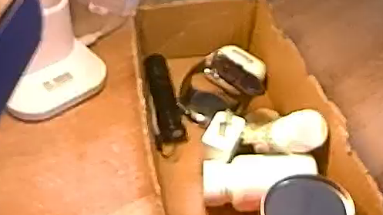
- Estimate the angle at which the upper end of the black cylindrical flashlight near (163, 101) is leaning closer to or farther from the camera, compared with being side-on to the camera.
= 32 deg farther from the camera
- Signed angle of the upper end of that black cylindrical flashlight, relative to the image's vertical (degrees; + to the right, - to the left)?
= -14
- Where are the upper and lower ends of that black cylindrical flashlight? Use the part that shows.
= (152, 54) and (175, 149)
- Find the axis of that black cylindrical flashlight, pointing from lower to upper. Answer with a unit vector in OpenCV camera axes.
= [-0.23, -0.84, 0.50]
